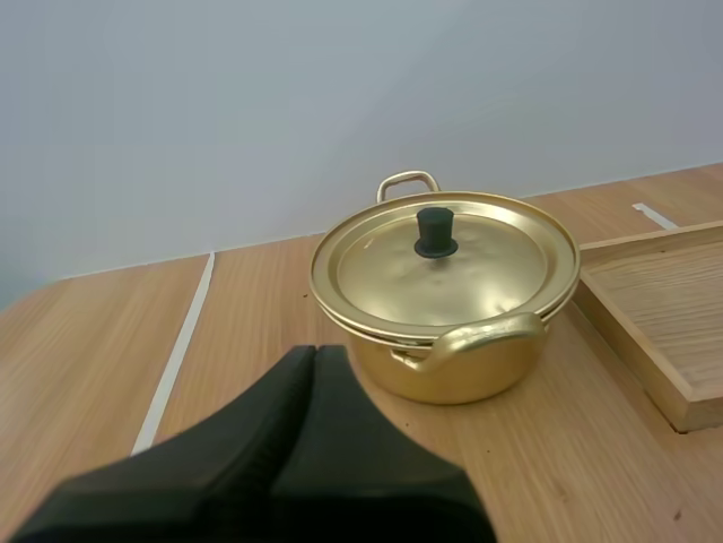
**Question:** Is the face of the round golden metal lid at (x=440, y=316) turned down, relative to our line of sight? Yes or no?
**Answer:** no

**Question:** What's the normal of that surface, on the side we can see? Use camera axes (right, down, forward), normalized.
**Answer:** x=-0.17, y=-0.83, z=-0.53

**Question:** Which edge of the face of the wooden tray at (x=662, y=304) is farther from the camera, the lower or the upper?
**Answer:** upper

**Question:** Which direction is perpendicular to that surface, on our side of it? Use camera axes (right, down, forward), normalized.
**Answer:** x=-0.17, y=-0.83, z=-0.54

